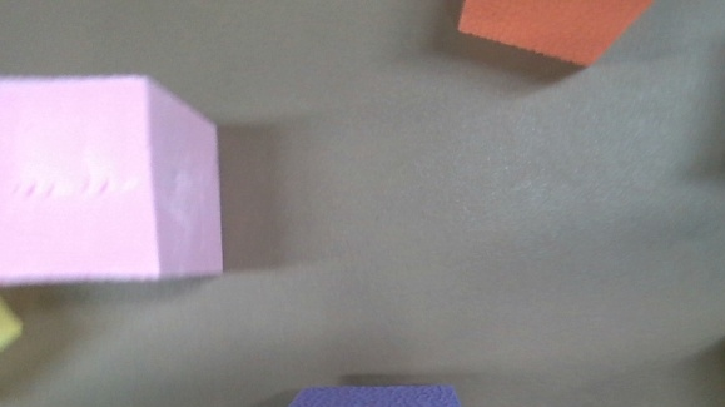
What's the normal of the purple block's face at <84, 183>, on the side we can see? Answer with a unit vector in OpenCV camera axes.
(-0.01, -0.10, -1.00)
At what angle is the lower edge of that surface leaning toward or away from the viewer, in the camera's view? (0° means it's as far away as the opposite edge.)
7° toward
